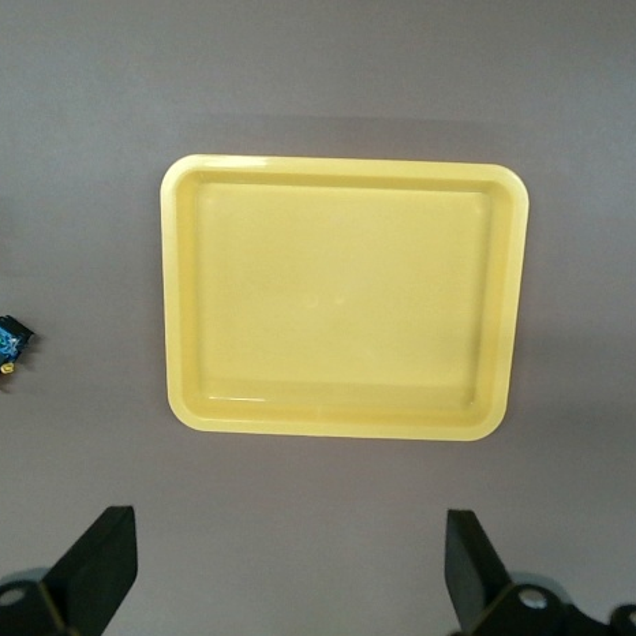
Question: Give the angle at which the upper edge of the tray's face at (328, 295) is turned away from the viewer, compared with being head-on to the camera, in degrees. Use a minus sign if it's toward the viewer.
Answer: -9

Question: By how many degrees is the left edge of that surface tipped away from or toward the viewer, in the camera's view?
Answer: 1 degree away

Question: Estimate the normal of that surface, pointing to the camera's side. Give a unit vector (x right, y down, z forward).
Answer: x=-0.04, y=0.20, z=-0.98

